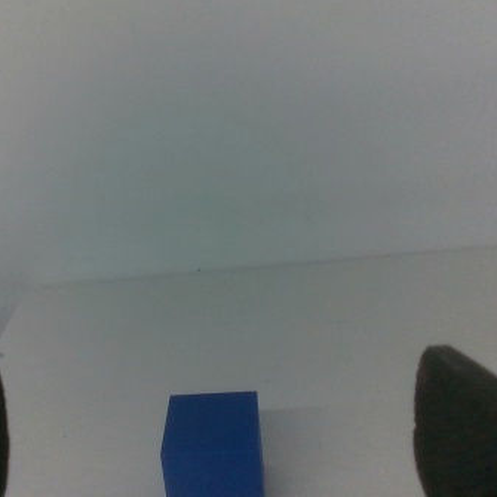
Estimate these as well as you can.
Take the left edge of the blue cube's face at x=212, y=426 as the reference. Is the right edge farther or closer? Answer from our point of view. Closer
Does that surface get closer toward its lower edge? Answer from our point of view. Yep
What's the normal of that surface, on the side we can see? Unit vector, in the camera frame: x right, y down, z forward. x=-0.09, y=-0.90, z=-0.42
